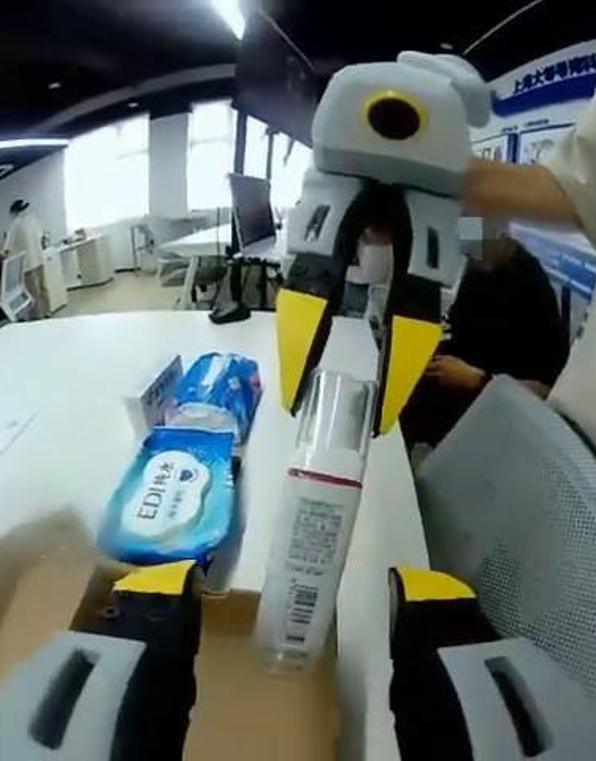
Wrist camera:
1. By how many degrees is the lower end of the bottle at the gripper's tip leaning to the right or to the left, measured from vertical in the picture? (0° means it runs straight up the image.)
13 deg left.
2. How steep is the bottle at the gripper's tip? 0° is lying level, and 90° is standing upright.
44 deg.
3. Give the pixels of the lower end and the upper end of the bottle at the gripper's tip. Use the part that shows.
<280, 674> and <348, 374>
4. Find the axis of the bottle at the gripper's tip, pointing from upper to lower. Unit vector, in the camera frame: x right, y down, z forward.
[-0.20, 0.95, -0.24]
